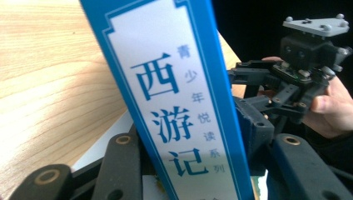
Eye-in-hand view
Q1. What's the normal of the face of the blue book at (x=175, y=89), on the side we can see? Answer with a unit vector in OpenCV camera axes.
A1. (-0.07, 0.41, -0.91)

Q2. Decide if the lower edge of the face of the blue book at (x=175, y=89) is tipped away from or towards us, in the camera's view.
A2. away

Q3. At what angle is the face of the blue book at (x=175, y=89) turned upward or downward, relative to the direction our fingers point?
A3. 7 degrees down

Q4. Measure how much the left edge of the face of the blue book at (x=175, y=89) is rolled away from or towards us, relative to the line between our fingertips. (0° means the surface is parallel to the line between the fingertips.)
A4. 4 degrees away

